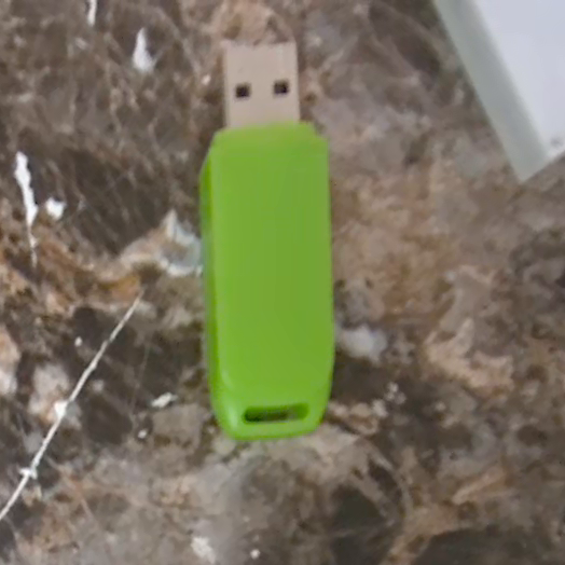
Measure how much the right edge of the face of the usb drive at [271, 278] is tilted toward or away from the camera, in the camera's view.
away by 17 deg
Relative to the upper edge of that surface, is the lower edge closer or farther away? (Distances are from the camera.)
closer
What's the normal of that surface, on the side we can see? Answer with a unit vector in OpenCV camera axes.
x=0.28, y=-0.34, z=-0.90
